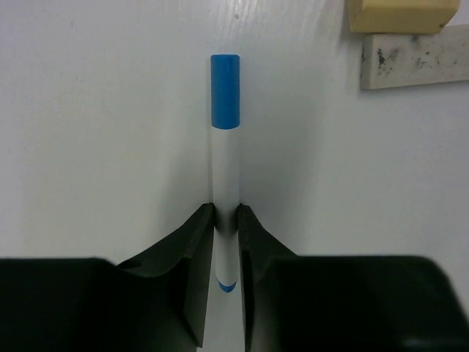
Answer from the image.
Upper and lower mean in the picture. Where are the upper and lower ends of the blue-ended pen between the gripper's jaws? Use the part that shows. x=224, y=54 and x=227, y=292
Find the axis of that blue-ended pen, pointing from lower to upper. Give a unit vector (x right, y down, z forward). [0.00, -0.91, -0.41]
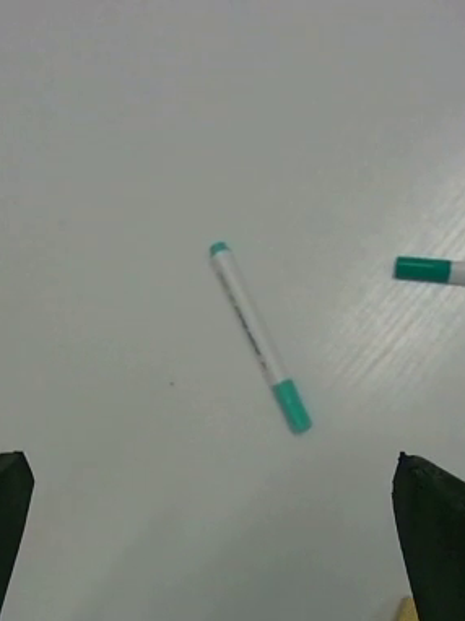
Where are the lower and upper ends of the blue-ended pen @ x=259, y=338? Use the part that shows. x=303, y=432 and x=213, y=243
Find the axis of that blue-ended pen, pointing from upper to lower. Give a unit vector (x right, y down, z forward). [0.42, 0.87, -0.24]
